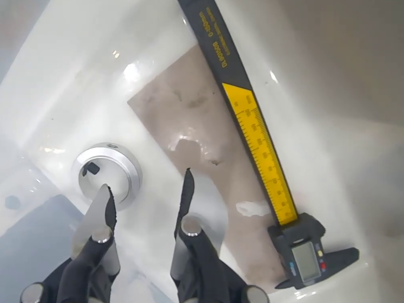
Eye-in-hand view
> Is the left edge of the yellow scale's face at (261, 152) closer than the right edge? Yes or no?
Yes.
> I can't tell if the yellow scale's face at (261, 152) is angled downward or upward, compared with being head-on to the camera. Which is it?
Downward.
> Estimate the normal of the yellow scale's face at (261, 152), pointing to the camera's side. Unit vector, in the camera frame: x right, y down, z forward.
x=0.19, y=0.21, z=-0.96
